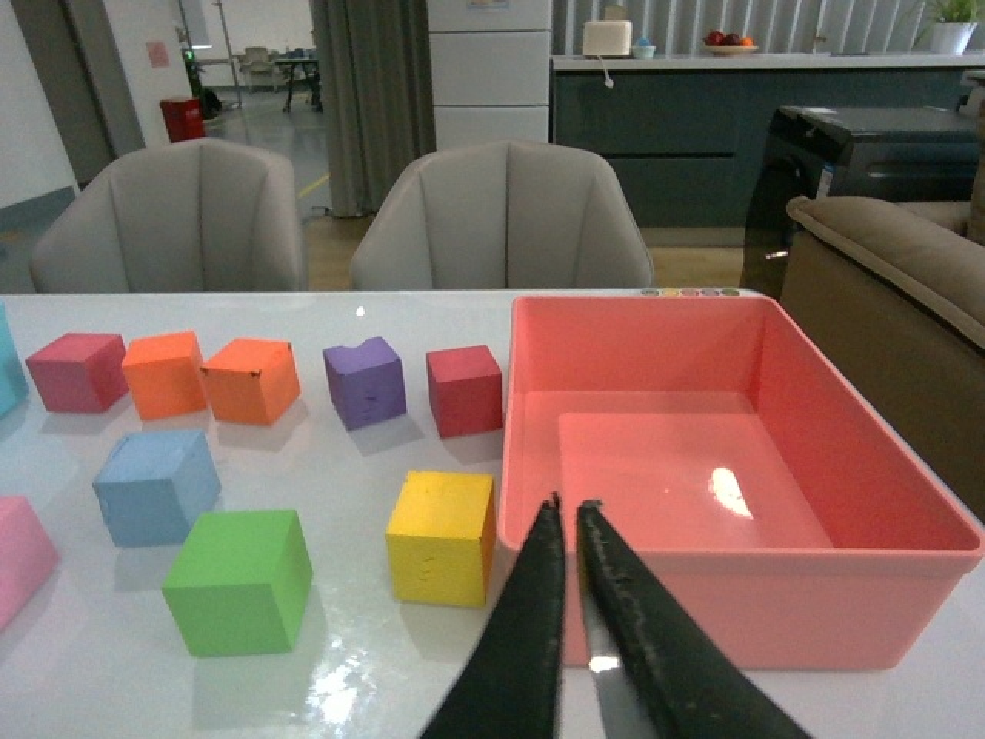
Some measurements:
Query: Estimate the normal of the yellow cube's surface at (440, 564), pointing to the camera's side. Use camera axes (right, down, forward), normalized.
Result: (-0.11, 0.52, -0.85)
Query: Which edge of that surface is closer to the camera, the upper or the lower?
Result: Upper
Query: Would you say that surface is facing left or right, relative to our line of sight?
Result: Left
